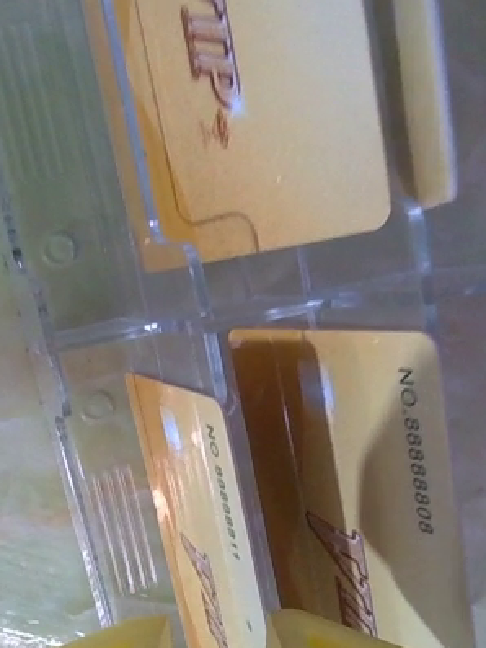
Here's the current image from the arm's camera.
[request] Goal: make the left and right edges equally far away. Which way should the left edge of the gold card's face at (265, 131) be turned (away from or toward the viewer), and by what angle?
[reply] Turn it toward the viewer by 42°.
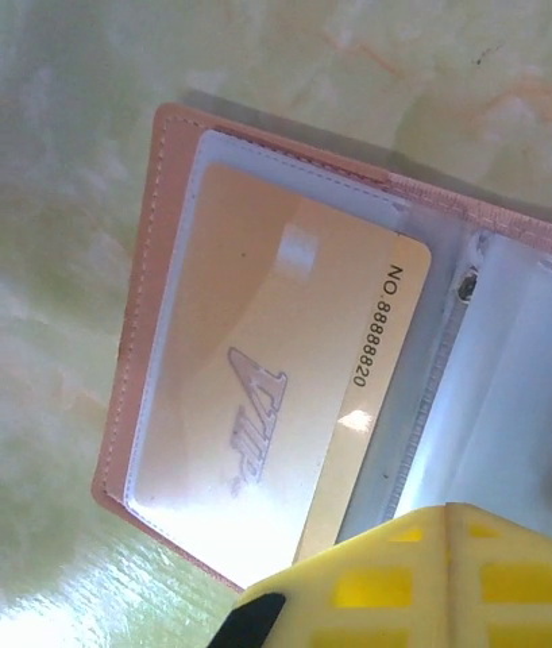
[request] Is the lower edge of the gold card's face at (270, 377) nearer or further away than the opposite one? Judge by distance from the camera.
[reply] Further away.
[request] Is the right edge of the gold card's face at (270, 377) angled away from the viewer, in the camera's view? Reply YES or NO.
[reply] NO
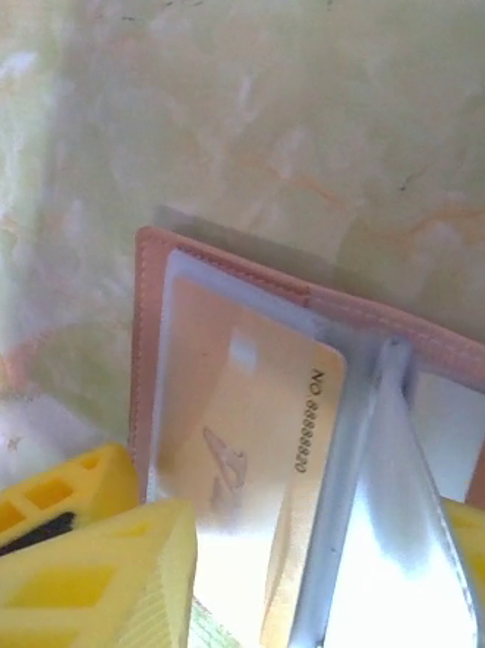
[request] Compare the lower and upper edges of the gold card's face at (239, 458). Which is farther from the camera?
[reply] The lower edge.
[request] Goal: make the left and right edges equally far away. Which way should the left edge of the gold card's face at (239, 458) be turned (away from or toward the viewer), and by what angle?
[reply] Turn it toward the viewer by 49°.
